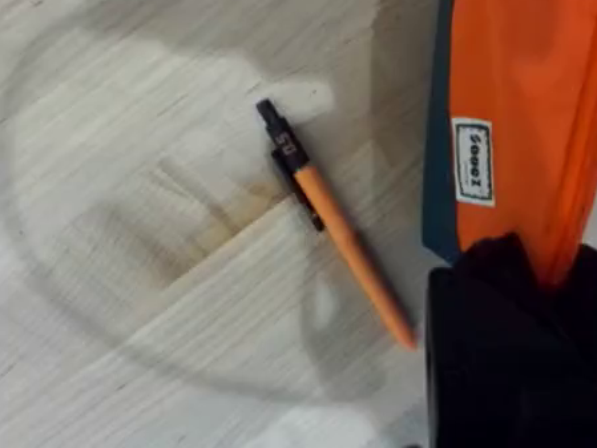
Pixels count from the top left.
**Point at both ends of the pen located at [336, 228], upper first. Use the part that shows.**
[256, 104] and [413, 348]

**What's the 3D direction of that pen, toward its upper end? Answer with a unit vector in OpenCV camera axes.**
x=-0.53, y=-0.81, z=-0.24

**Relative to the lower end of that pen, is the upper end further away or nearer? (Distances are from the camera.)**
nearer

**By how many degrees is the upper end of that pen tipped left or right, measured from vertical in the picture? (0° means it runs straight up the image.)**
left by 33°

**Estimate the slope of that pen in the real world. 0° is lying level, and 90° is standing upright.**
1°

